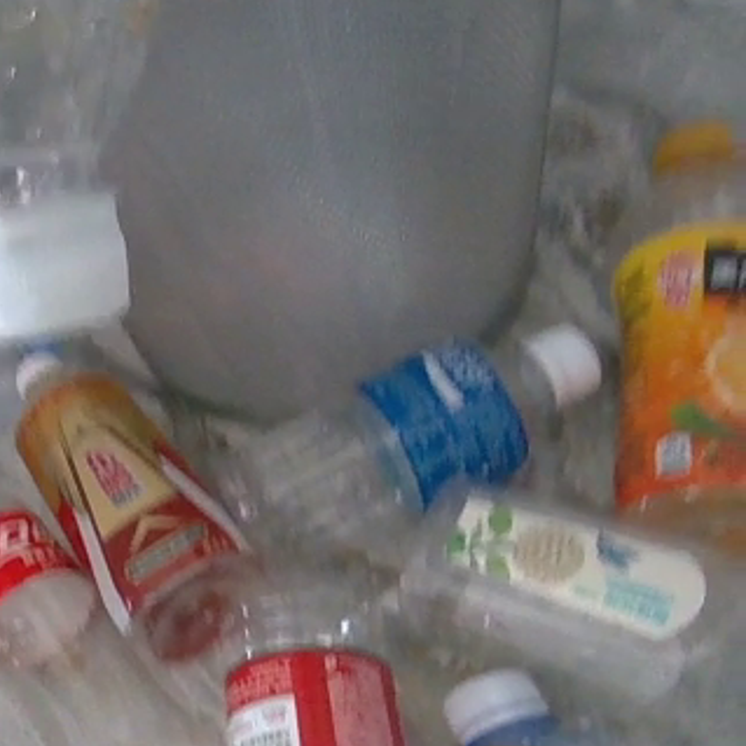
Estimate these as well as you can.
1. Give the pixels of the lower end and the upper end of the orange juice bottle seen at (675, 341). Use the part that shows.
(670, 548) and (679, 125)
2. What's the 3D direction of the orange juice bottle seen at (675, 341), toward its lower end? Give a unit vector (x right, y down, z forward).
(-0.14, 0.78, -0.61)
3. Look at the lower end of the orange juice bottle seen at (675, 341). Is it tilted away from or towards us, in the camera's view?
Towards us.
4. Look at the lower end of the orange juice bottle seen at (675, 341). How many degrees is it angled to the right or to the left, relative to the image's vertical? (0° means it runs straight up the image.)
1 degree to the left.
